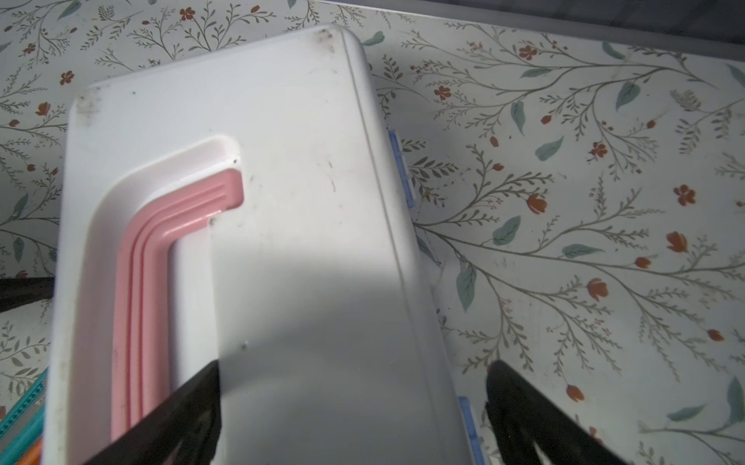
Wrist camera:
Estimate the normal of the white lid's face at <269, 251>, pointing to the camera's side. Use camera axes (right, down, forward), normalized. (-0.04, -0.23, -0.97)
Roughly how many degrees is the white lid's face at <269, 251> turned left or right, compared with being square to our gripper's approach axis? 8° left
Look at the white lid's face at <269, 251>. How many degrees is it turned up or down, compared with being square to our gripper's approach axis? 41° up
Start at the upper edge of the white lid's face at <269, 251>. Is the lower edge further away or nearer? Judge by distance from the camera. nearer
